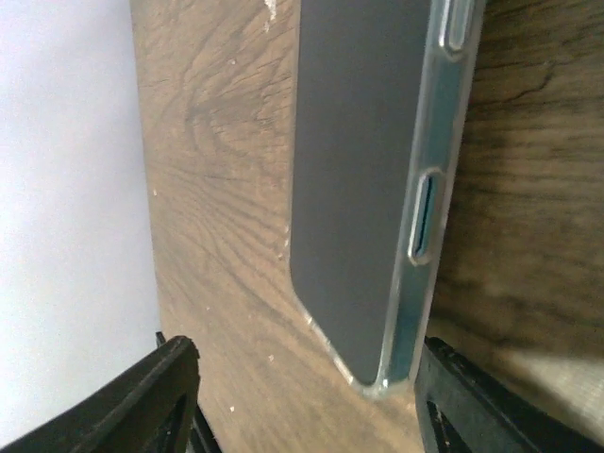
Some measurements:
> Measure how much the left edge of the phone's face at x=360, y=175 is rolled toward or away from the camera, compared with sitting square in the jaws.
67 degrees away from the camera
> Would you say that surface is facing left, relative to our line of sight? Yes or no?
yes
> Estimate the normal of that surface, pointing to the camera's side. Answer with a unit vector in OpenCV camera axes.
(-0.92, 0.09, -0.38)
